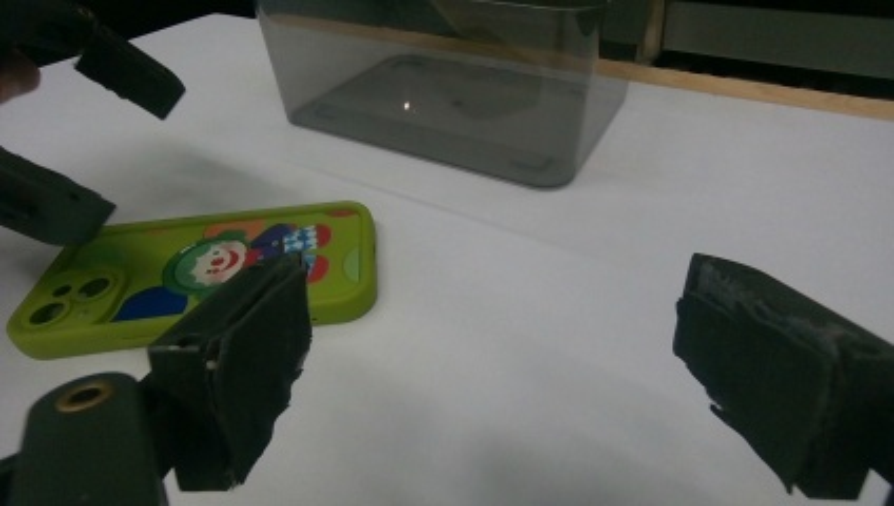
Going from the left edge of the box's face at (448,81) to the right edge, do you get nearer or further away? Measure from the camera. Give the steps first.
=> Normal (right, down, forward): (-0.49, 0.59, -0.64)
Result: nearer
